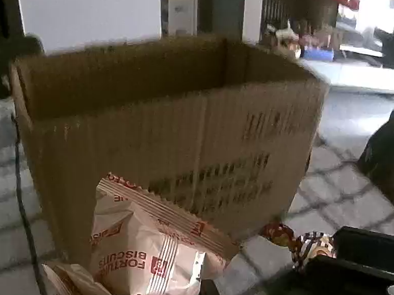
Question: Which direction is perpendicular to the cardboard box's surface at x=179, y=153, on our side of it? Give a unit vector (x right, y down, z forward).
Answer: x=0.50, y=0.52, z=-0.70

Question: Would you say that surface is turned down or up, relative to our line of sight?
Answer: down

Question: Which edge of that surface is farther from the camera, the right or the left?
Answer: right

